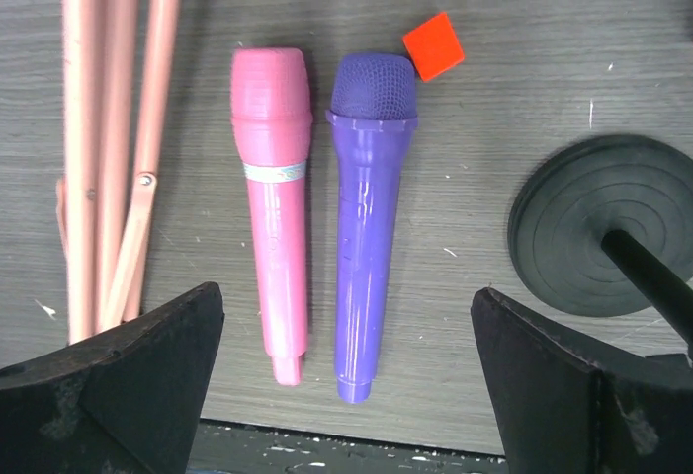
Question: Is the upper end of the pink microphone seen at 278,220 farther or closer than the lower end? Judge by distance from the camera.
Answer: closer

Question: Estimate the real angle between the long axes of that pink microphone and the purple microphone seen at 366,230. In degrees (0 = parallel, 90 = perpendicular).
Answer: 1 deg

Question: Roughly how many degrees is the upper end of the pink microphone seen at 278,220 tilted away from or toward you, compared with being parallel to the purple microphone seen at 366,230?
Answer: 1 deg away

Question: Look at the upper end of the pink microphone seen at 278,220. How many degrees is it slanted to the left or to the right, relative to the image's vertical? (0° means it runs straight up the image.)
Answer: 3 deg left

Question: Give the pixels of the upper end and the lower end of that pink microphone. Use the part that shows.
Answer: 268,48 and 288,385

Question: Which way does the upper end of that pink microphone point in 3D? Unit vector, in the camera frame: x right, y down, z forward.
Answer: x=0.02, y=-0.89, z=-0.46

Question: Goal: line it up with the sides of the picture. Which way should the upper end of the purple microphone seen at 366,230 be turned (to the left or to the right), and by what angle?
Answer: turn it 4 deg left

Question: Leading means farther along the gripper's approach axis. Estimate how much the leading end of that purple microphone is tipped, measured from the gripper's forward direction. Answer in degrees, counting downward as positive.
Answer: -68

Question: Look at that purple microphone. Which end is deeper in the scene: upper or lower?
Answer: lower

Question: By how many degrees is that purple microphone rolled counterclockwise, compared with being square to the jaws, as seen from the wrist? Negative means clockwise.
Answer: -3

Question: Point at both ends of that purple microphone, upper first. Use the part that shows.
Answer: 377,53 and 355,402

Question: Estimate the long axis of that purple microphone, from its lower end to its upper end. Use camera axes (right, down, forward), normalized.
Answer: x=0.04, y=-0.88, z=-0.46

